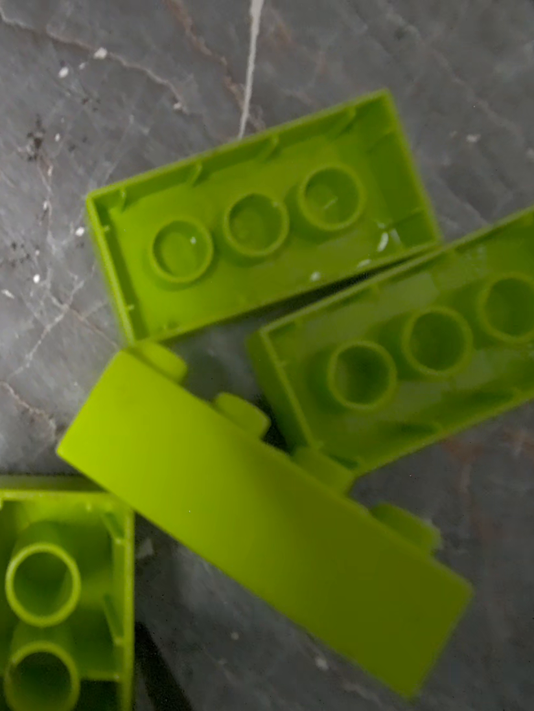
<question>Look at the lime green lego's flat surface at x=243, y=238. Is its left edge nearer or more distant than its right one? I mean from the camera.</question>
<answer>nearer</answer>
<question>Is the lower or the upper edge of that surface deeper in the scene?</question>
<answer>the upper edge</answer>
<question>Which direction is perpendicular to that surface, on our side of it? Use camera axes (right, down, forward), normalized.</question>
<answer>(0.41, -0.10, -0.91)</answer>
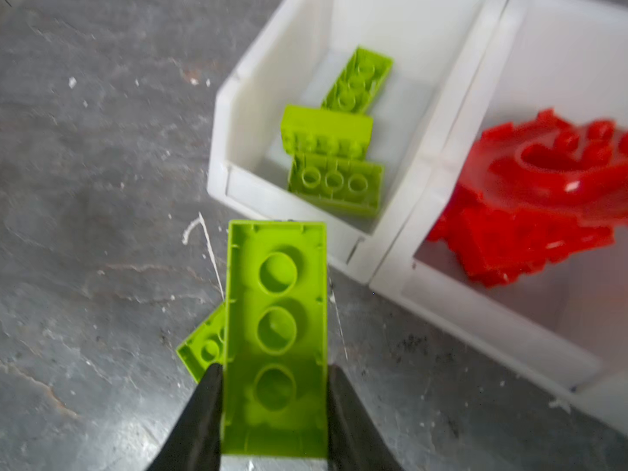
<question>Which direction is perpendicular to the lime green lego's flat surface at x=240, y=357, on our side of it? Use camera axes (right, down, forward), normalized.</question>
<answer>(0.04, -0.13, -0.99)</answer>
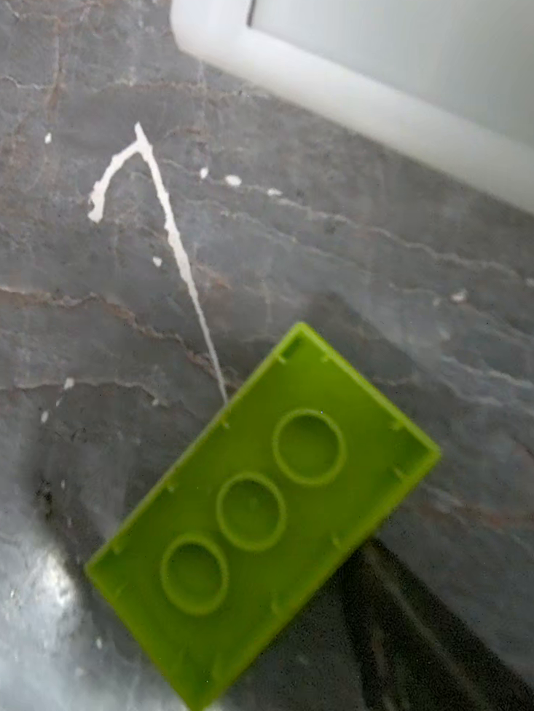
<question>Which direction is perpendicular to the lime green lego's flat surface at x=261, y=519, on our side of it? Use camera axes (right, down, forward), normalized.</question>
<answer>(-0.10, -0.01, -1.00)</answer>
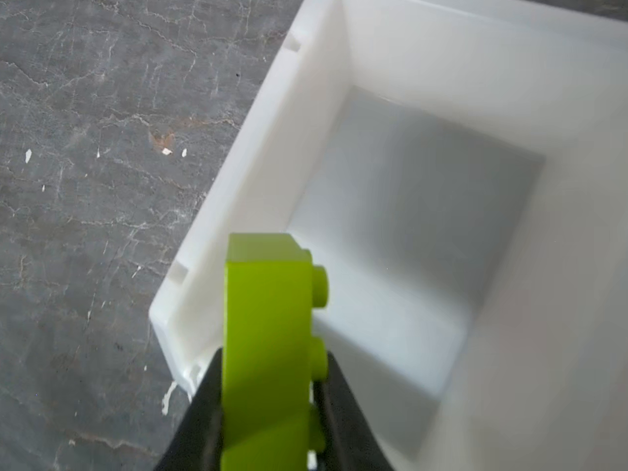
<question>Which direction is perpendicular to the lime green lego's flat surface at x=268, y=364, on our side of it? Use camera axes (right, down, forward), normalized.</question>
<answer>(0.24, 0.19, -0.95)</answer>
